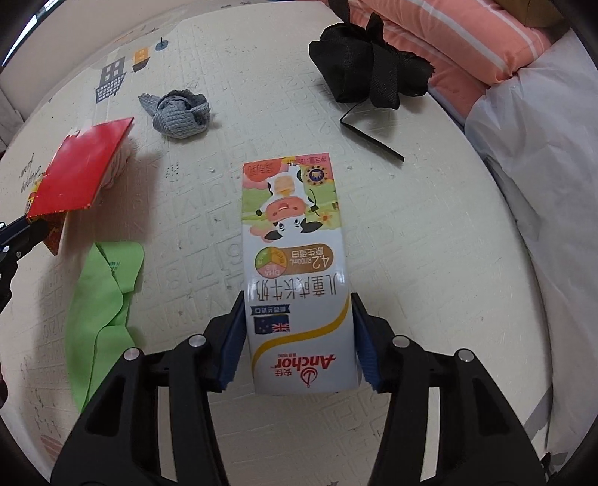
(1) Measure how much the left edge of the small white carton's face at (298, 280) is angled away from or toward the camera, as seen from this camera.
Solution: away from the camera by 3°
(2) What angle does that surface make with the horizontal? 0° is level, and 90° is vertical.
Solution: 6°
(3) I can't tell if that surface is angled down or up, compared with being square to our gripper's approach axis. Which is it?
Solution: up
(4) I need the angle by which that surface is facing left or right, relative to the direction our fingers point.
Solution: left by 4°
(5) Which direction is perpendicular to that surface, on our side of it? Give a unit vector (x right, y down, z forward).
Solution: x=-0.05, y=-0.25, z=-0.97
